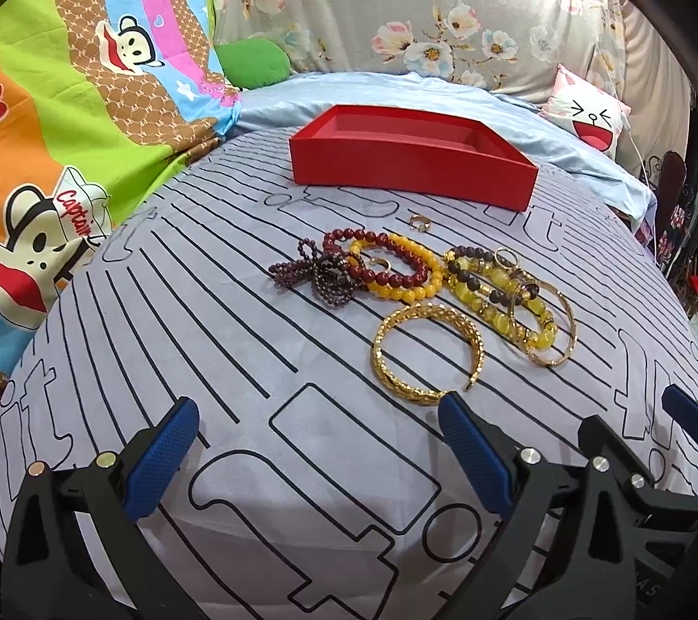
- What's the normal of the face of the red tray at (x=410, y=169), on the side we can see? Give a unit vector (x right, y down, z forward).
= x=-0.11, y=0.75, z=-0.65
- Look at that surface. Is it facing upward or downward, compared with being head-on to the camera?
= downward
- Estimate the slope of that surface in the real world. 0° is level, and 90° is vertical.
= 89 degrees
